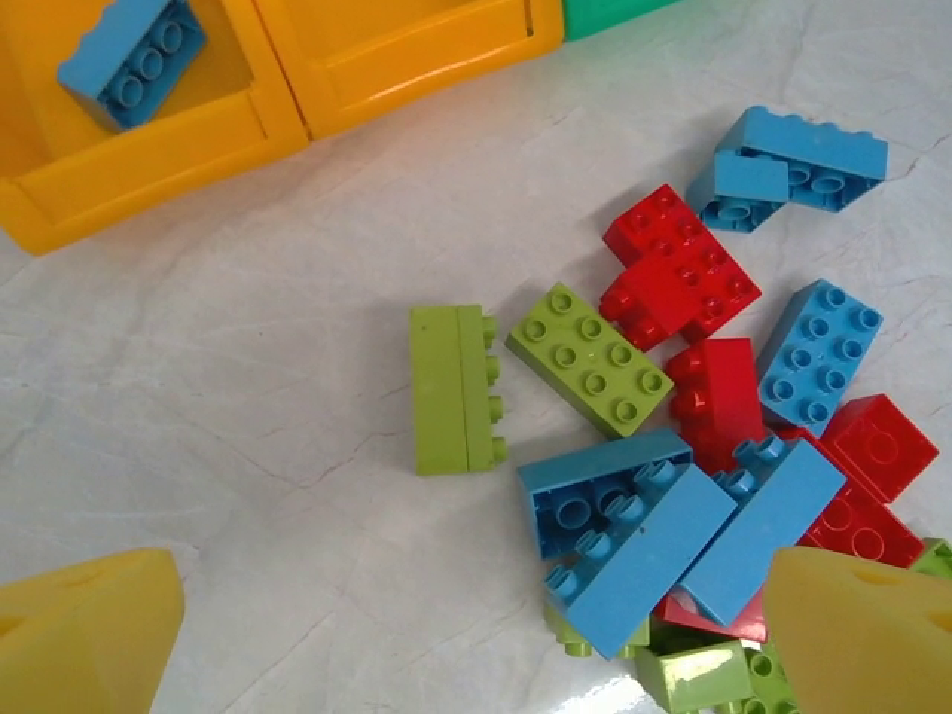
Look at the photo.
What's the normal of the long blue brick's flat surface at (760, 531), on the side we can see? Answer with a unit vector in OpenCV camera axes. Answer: (0.06, -0.23, -0.97)
